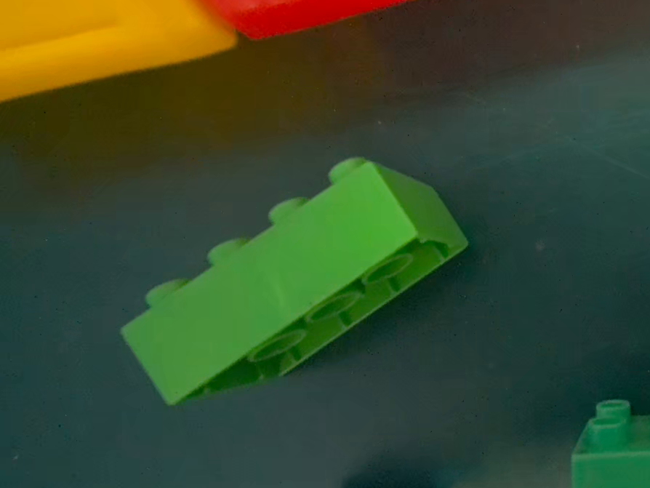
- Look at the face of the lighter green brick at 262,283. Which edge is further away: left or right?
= The left edge
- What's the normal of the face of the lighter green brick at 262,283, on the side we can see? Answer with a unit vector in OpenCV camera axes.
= [-0.53, 0.03, -0.85]
